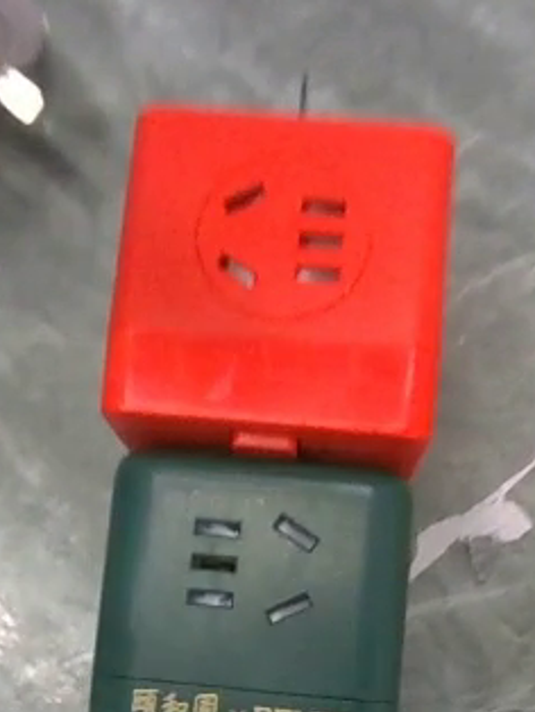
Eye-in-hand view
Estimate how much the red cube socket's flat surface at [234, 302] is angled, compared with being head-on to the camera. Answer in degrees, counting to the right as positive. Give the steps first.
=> Normal (right, down, forward): x=-0.04, y=-0.32, z=-0.95
Result: -4
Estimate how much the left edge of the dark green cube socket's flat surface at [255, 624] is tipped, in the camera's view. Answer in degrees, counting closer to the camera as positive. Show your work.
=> Normal (right, down, forward): x=-0.04, y=-0.22, z=-0.97
Result: -3
